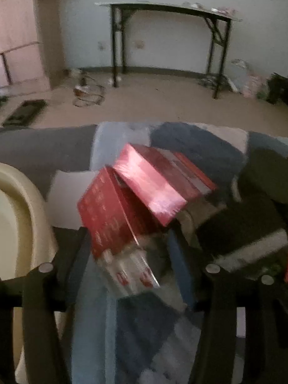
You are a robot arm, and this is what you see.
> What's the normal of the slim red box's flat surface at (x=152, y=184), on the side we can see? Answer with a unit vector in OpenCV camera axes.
(-0.38, -0.11, -0.92)
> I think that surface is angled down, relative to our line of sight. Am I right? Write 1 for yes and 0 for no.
0
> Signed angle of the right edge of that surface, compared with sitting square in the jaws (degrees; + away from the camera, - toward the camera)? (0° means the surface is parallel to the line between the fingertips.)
-28
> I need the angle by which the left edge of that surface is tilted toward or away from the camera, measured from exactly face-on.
20° away
